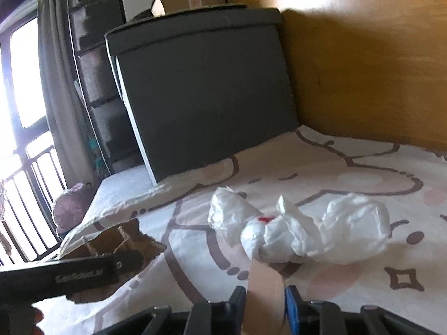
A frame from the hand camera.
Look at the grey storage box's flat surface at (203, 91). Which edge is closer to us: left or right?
Left
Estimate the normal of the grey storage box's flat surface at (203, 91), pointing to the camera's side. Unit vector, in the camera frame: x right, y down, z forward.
x=0.34, y=0.15, z=-0.93
